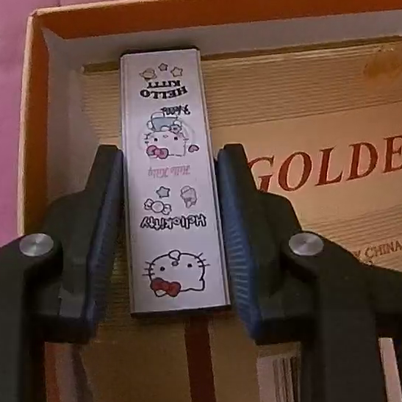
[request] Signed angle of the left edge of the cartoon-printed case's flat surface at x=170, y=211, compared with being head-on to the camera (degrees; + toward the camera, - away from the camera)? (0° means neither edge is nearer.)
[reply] -4
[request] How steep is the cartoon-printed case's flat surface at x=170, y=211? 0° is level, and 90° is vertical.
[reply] 3 degrees.
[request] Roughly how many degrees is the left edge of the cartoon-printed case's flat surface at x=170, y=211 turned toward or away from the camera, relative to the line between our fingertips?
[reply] 4 degrees away.
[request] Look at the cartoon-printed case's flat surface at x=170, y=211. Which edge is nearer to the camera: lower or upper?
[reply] Lower.
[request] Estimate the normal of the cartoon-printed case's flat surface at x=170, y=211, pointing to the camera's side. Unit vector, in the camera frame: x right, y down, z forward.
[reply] x=0.00, y=-0.23, z=-0.97
